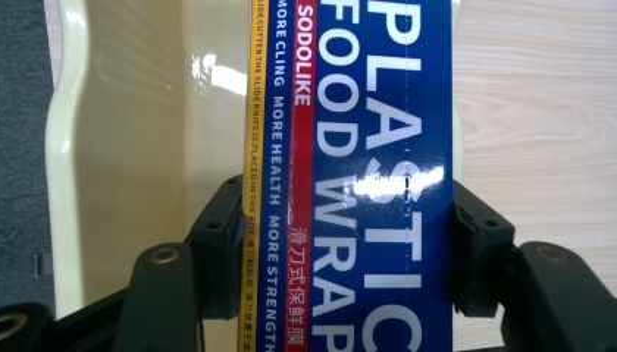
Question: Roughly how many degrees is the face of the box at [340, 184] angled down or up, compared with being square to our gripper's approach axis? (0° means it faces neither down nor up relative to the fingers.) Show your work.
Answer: Normal (right, down, forward): [0.06, -0.07, -1.00]
Fingers: [-0.01, -0.32, 0.95]
Result: 23 degrees up.

